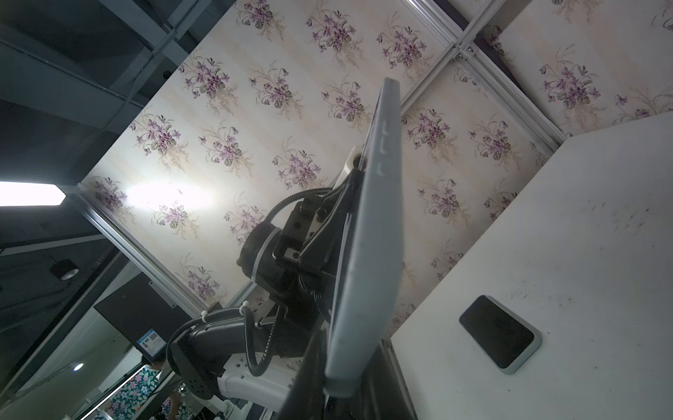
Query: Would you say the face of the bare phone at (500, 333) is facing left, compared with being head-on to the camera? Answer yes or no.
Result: yes
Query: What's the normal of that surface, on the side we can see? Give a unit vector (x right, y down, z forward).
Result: (-0.74, -0.67, -0.01)
